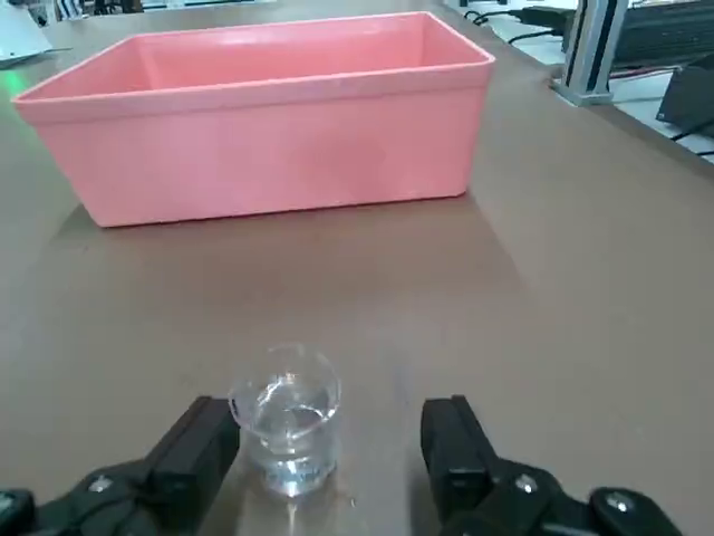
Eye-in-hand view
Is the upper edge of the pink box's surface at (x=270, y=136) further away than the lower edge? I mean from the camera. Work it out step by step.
Normal (right, down, forward): x=0.08, y=0.68, z=-0.73
Result: No
